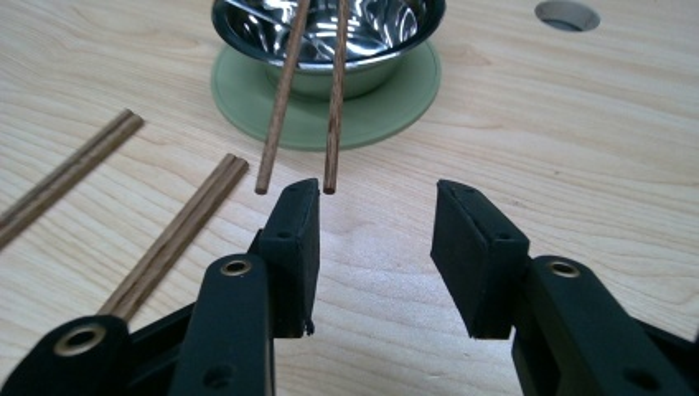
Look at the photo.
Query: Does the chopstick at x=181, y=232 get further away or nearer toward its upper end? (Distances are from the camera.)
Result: Further away
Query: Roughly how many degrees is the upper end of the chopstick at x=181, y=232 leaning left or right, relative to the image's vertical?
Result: Right by 39°
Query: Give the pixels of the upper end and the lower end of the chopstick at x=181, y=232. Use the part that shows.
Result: x=241, y=158 and x=110, y=320
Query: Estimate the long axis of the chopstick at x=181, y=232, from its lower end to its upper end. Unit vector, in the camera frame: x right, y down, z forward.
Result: x=0.42, y=-0.76, z=0.50
